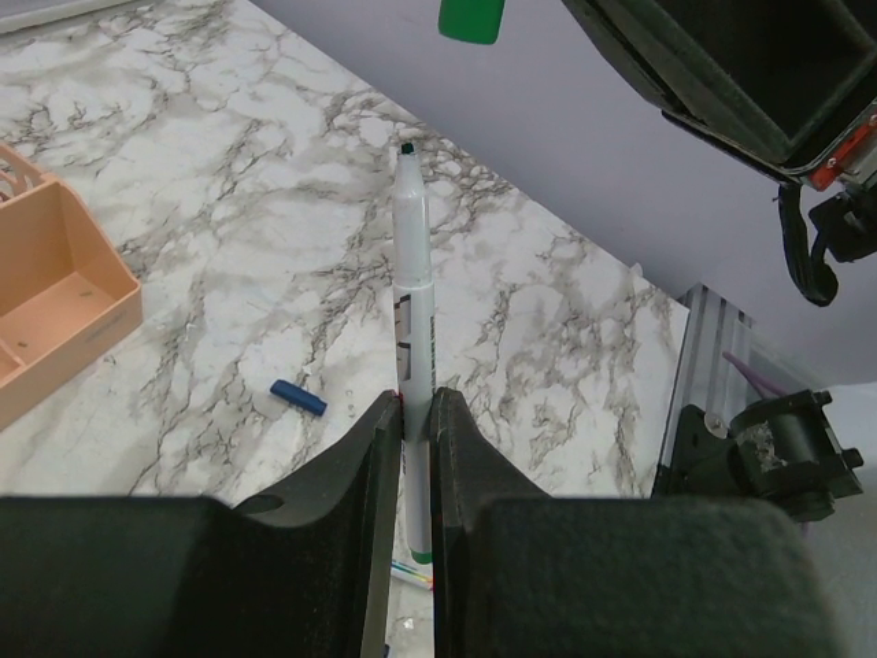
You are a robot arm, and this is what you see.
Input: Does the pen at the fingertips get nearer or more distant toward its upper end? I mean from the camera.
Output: nearer
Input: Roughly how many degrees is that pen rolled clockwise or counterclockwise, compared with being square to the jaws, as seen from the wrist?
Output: 0°
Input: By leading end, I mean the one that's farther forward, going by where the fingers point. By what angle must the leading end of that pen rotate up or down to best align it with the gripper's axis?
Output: turn it 66° down
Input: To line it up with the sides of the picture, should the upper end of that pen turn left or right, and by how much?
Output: turn it 2° right
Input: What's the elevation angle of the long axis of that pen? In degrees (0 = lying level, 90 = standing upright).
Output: 54°
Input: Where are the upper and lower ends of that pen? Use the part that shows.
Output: (408, 143) and (419, 563)
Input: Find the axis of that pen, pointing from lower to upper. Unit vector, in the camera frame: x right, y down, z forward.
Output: (0.00, -0.90, -0.43)
